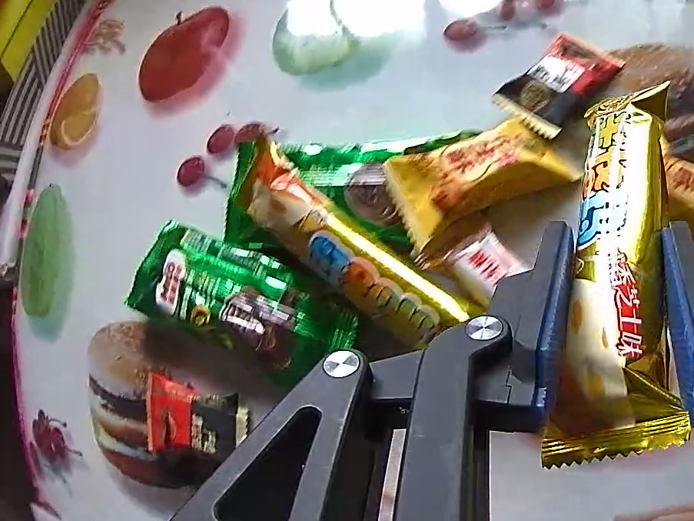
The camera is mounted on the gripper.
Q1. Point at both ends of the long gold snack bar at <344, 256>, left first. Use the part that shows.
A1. <240, 162> and <459, 338>

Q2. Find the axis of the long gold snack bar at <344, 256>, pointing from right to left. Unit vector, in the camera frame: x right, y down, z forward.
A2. x=-0.74, y=-0.55, z=0.38

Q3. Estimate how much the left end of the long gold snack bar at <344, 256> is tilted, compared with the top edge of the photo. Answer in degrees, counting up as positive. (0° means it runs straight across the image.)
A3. 39

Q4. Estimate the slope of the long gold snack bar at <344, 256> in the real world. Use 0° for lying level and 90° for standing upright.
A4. 6°.

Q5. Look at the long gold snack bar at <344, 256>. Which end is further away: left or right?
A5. The left end.

